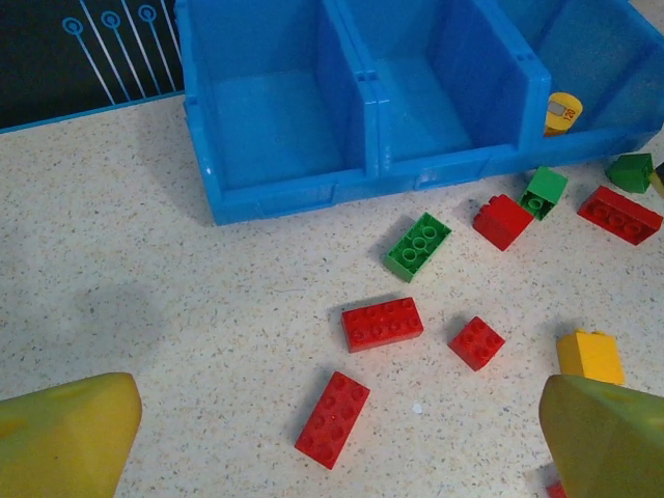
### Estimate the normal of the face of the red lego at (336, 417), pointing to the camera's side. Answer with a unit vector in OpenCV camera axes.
(0.06, -0.46, -0.89)

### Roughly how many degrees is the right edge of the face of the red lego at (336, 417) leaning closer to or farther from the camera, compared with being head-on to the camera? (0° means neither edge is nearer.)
4° farther

